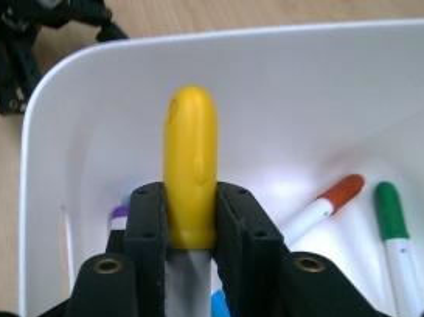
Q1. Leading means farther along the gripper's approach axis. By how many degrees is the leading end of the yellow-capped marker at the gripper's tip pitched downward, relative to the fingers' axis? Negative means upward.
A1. -67

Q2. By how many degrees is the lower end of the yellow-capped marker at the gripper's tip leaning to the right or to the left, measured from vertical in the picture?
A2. Right by 2°.

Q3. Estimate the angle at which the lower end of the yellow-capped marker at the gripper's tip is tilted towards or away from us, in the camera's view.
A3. Towards by 8°.

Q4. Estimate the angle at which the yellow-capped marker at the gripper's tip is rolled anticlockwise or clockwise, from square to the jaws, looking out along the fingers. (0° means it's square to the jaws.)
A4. Anticlockwise by 2°.

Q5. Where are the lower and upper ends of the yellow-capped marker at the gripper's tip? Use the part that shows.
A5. (x=194, y=249) and (x=188, y=86)

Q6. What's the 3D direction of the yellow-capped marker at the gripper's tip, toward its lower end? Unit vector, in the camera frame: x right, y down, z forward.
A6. (0.05, 0.99, -0.16)

